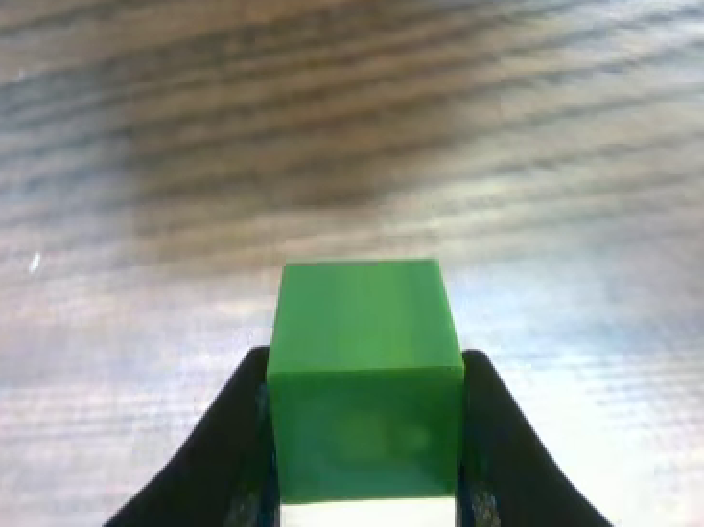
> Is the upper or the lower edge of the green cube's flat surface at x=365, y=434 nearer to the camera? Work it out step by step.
Normal (right, down, forward): (-0.03, 0.37, -0.93)
Result: Upper
